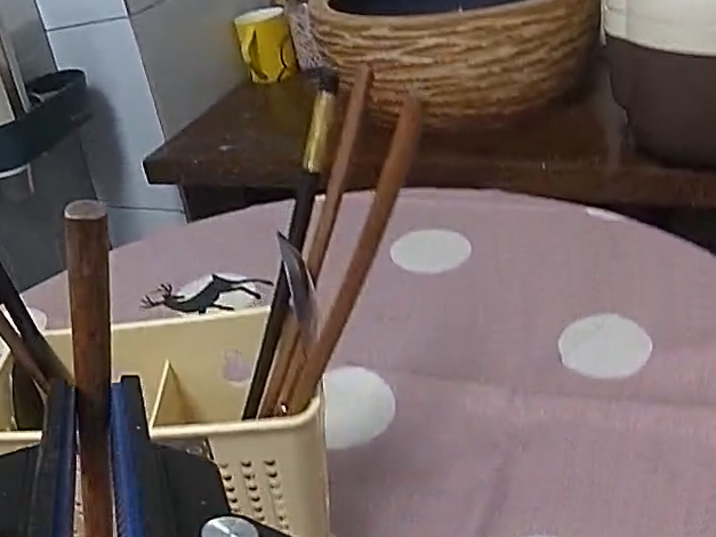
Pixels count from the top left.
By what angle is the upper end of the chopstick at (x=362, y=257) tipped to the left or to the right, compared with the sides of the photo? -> Right by 22 degrees
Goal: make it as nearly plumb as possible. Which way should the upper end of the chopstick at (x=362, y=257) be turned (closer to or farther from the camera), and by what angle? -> Turn it closer to the camera by 1 degree
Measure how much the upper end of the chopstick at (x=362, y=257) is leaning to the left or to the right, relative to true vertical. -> Right by 27 degrees
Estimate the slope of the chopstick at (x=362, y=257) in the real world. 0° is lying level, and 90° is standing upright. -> 63 degrees
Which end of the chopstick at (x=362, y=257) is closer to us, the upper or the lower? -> Upper
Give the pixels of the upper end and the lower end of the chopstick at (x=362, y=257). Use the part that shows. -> (x=420, y=98) and (x=293, y=412)
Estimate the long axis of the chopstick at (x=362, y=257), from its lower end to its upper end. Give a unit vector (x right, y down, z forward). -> x=0.34, y=-0.82, z=-0.46
